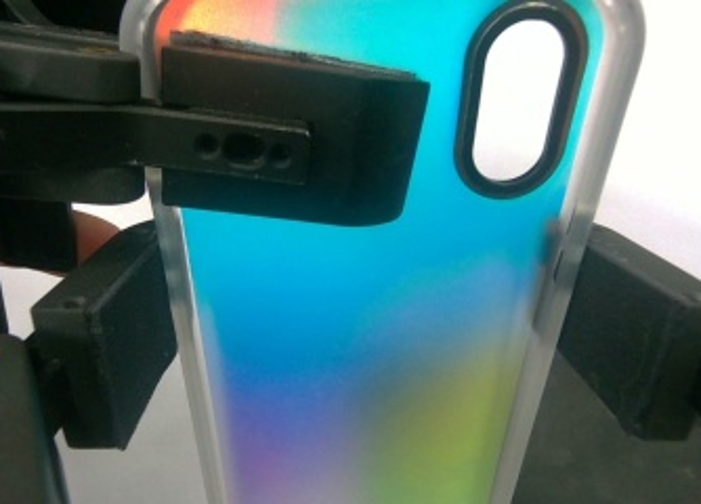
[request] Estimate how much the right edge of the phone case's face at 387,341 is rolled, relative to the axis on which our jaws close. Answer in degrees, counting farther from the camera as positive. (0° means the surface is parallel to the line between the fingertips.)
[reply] 0
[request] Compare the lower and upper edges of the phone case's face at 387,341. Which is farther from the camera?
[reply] lower
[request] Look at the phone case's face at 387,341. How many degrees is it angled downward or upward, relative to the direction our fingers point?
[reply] 7 degrees down
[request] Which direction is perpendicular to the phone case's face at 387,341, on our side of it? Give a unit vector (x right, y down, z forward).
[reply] x=0.04, y=0.42, z=-0.91
